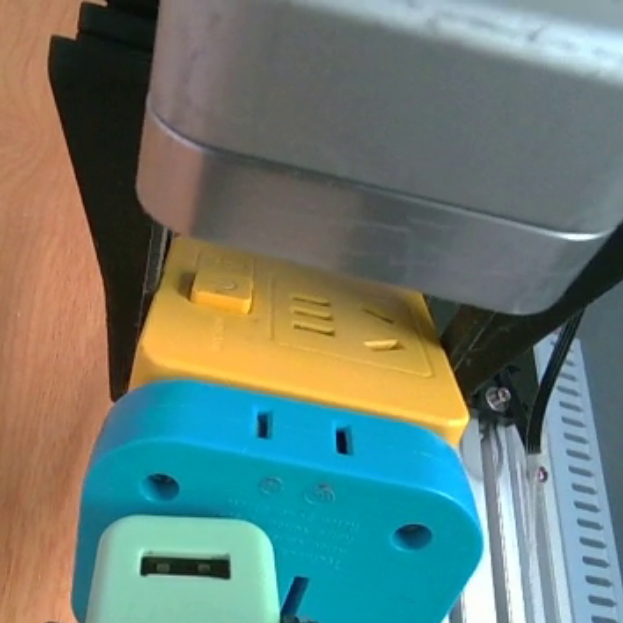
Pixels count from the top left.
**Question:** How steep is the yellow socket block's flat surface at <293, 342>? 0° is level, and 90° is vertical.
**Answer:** 27°

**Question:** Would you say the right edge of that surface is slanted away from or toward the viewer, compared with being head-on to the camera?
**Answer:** Away

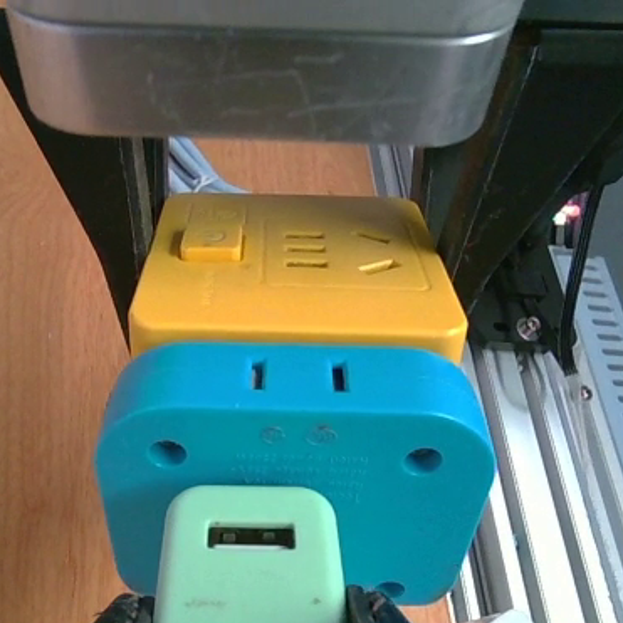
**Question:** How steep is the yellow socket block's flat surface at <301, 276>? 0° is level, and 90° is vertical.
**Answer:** 23°

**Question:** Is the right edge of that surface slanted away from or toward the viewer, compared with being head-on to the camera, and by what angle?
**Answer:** Away by 8°

